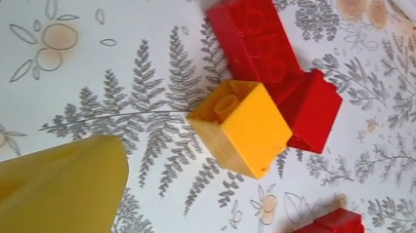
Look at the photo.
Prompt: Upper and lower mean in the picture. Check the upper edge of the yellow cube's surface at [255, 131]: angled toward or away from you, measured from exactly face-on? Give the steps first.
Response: Normal (right, down, forward): [0.55, 0.12, -0.82]
Result: Toward.

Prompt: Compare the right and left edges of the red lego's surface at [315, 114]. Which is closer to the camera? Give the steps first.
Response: Normal (right, down, forward): [0.55, 0.12, -0.82]
Result: Left.

